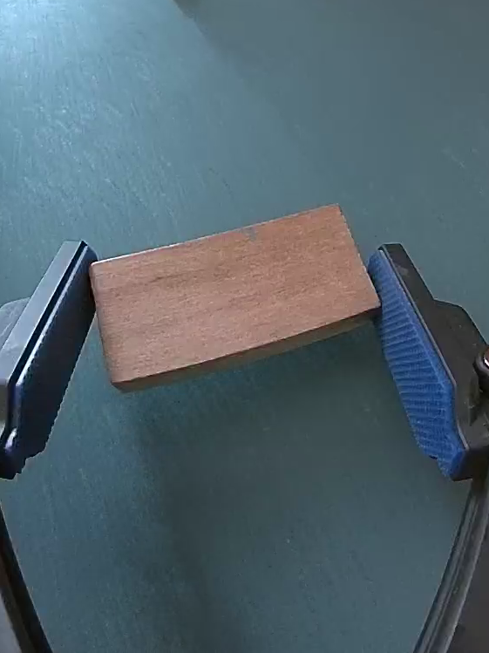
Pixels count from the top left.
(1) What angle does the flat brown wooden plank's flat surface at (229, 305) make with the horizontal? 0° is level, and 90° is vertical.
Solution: 6 degrees.
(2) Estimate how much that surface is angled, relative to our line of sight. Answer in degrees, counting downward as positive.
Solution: -20
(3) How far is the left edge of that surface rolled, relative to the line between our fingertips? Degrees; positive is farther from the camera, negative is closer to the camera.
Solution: 1
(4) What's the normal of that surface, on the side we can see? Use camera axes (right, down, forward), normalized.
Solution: (0.02, -0.31, -0.95)
